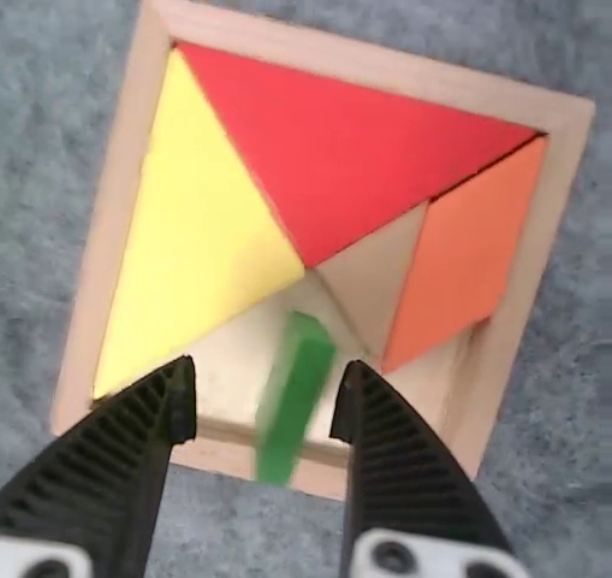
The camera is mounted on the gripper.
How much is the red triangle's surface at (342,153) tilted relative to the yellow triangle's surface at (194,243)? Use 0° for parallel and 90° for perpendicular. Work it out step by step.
Normal (right, down, forward): (0.09, 0.09, -0.99)
Other normal: (0.09, 0.14, -0.99)
Result: 3°.
